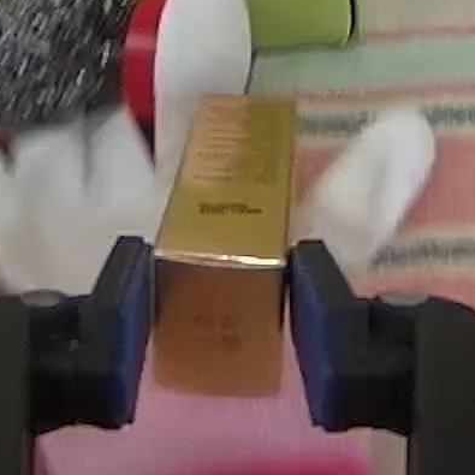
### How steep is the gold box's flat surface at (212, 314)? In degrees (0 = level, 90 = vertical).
50°

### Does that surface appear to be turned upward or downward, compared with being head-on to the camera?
down

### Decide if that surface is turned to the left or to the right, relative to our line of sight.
left

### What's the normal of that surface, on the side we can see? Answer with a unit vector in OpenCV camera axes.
[-0.14, 0.17, -0.98]

